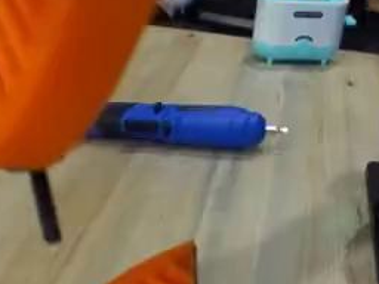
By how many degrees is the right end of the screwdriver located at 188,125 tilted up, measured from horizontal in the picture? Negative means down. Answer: -4
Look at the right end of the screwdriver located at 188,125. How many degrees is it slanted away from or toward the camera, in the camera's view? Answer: 4 degrees toward
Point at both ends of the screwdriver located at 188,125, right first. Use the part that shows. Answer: 287,132 and 88,119
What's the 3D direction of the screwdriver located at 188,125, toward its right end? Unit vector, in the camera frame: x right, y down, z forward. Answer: x=1.00, y=0.06, z=-0.07
